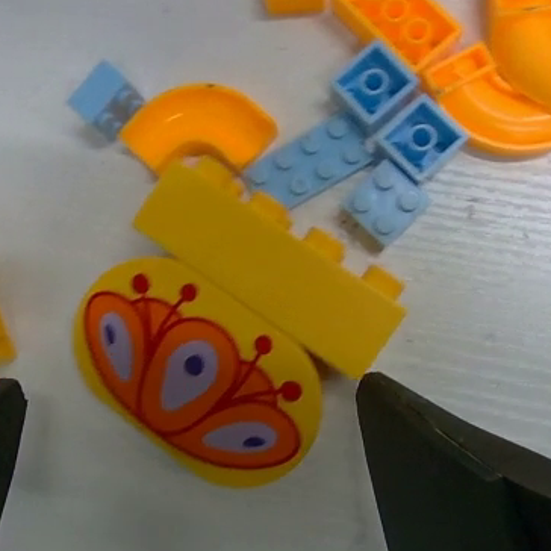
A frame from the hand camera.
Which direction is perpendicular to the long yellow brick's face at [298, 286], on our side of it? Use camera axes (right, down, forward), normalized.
x=-0.01, y=-0.06, z=-1.00
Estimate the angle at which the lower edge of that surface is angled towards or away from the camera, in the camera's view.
towards the camera by 2 deg
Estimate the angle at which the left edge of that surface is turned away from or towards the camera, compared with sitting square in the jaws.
away from the camera by 6 deg
